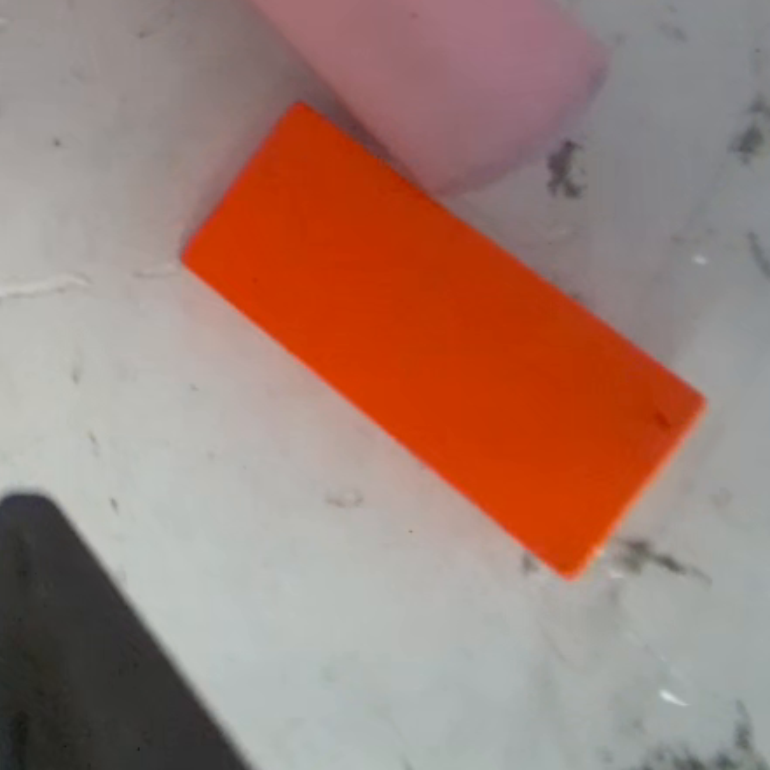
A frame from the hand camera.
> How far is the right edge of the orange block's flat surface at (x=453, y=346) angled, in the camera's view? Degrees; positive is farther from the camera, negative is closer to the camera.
11
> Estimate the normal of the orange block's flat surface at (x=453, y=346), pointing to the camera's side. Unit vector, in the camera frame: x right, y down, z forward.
[0.14, 0.12, -0.98]
